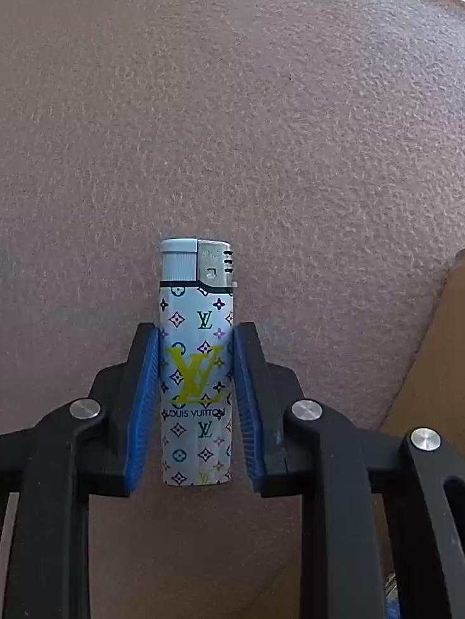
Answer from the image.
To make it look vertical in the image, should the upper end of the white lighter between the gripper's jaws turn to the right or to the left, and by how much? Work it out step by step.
Ends: upper <195, 238>; lower <194, 486>
Result: 0 degrees
